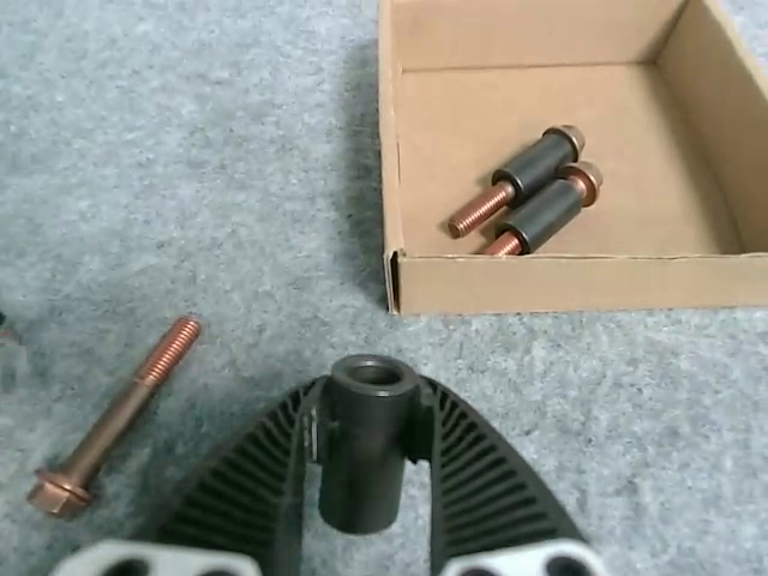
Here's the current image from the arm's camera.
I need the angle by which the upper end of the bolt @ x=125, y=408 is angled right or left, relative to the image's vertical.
37° right
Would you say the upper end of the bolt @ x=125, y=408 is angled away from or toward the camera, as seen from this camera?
Away
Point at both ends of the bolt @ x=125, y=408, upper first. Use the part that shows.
x=193, y=318 and x=48, y=513
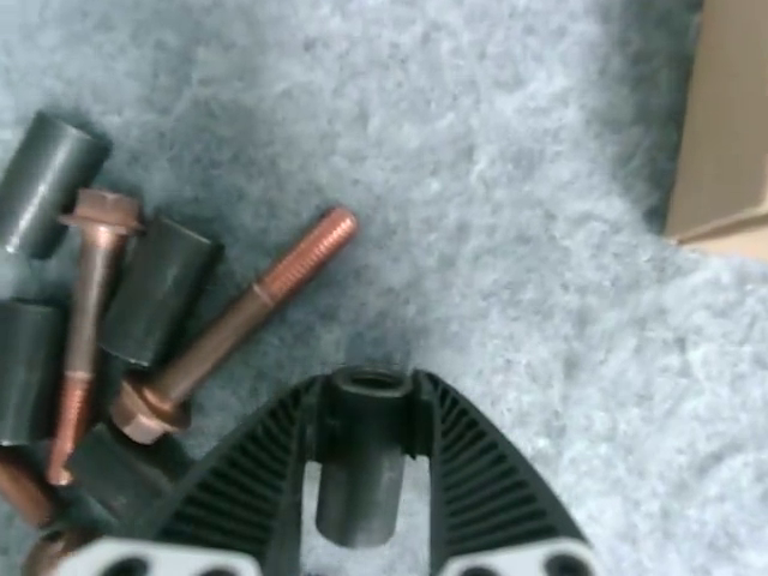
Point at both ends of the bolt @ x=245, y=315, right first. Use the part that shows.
x=350, y=212 and x=125, y=433
